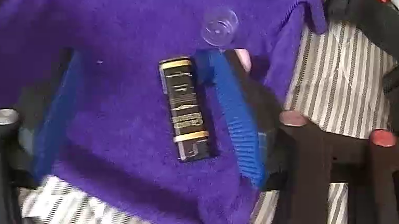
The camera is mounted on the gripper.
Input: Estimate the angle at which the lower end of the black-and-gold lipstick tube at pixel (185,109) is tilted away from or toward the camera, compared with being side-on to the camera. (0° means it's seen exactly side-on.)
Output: 14 degrees toward.
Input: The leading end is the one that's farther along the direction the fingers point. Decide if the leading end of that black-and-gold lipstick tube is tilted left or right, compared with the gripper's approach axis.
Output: Left.
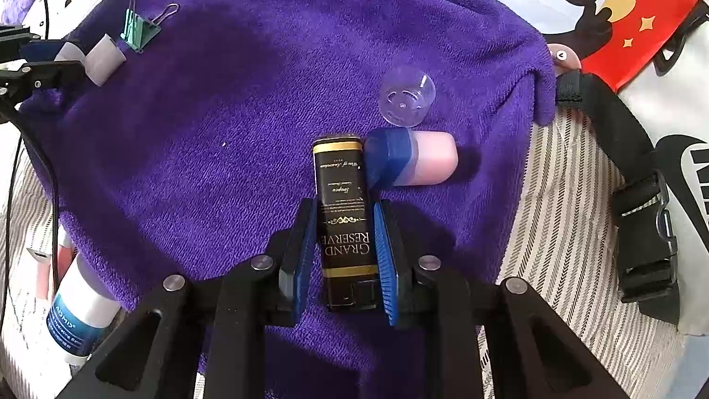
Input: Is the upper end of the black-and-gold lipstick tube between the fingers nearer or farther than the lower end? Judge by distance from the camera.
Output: Farther.
